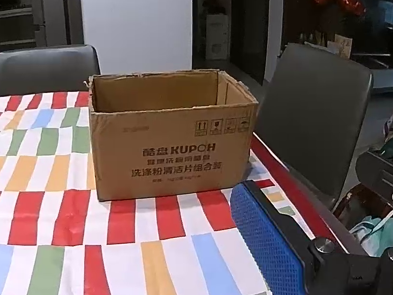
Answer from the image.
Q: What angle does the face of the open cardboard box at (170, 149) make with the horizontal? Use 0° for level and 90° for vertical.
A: 88 degrees
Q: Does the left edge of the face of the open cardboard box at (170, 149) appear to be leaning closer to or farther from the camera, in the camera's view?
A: Closer to the camera
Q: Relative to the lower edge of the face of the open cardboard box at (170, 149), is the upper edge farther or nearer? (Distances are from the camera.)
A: Nearer
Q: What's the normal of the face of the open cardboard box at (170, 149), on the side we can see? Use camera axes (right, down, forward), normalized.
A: [0.28, 0.55, -0.78]
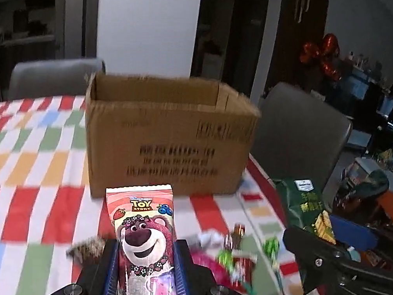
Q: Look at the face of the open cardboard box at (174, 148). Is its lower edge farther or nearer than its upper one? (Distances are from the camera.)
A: Farther
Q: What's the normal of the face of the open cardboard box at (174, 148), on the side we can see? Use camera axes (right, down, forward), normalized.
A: [0.27, 0.54, -0.80]
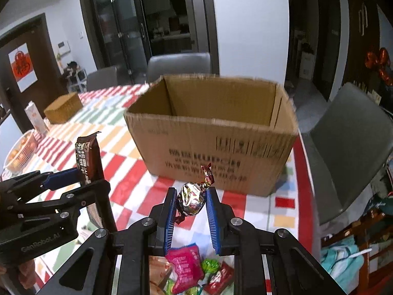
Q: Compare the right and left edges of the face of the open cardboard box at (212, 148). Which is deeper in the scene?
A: The left edge
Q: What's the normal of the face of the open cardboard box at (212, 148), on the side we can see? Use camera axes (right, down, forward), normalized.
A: [-0.29, 0.71, -0.64]
